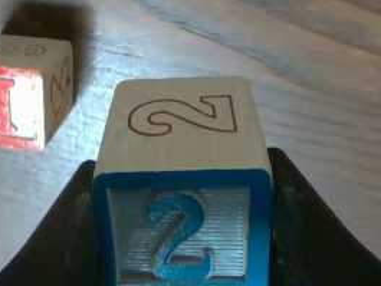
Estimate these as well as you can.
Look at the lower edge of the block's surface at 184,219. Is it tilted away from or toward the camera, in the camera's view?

Away.

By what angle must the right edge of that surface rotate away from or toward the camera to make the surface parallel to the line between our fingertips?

0°.

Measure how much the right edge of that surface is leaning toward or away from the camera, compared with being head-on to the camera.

2° away.

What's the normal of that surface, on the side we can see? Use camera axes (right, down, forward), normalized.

x=0.04, y=0.54, z=-0.84

